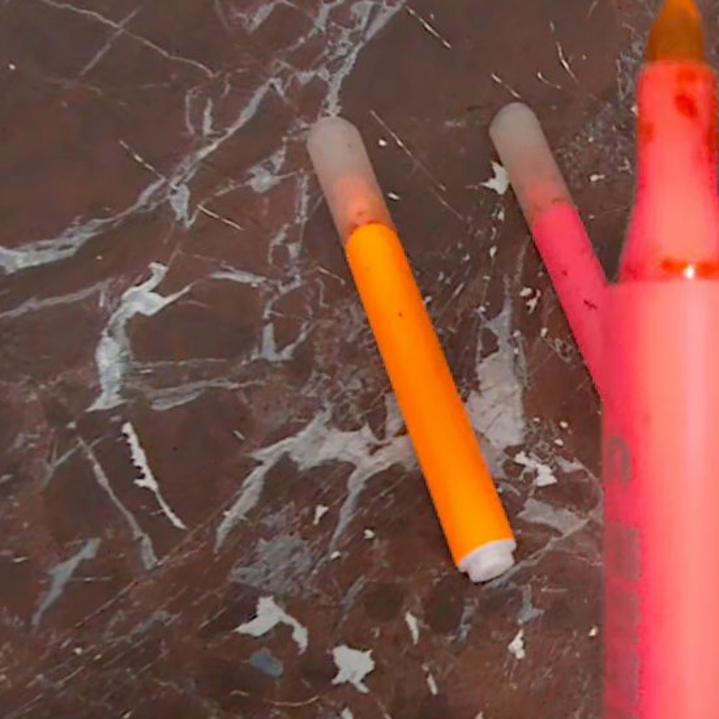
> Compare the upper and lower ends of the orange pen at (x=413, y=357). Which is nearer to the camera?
Lower.
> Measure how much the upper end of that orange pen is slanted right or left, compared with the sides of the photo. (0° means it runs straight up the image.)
Left by 20°.
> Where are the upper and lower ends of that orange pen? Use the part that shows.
(x=324, y=117) and (x=495, y=577)
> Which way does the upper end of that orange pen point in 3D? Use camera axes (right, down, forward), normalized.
x=-0.29, y=-0.85, z=0.45
